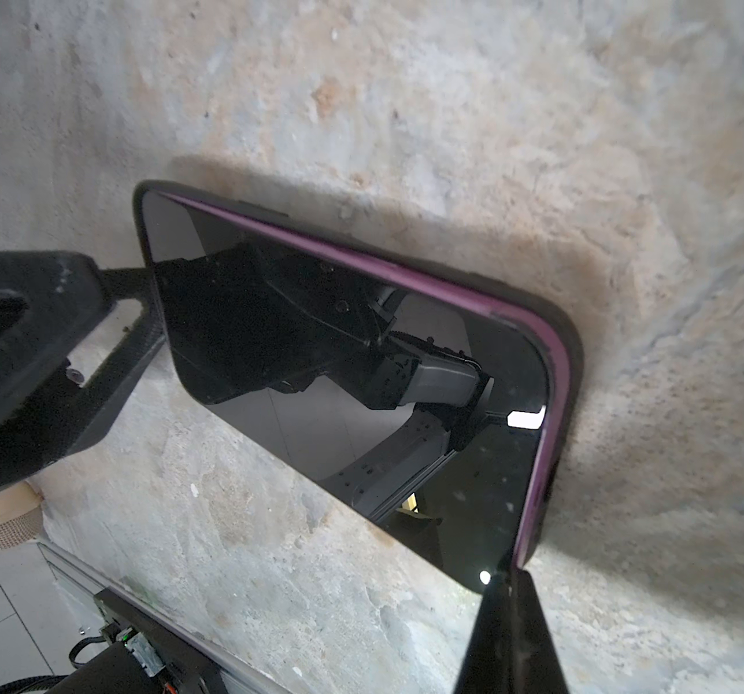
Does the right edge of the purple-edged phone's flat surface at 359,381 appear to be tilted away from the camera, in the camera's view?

No.

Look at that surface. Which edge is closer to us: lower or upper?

Upper.

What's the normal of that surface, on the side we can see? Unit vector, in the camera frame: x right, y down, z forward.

x=-0.68, y=0.30, z=-0.66

